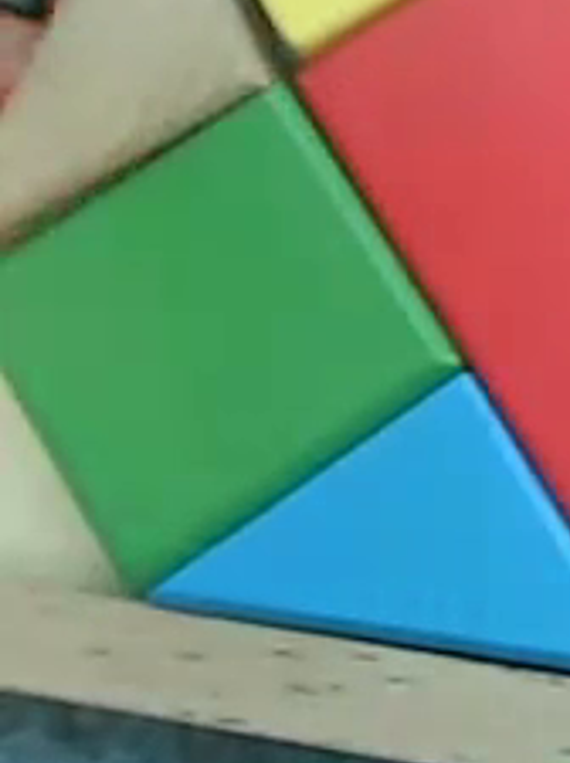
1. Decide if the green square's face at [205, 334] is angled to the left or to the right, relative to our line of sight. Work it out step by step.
Normal (right, down, forward): [-0.49, -0.17, -0.85]
Result: left
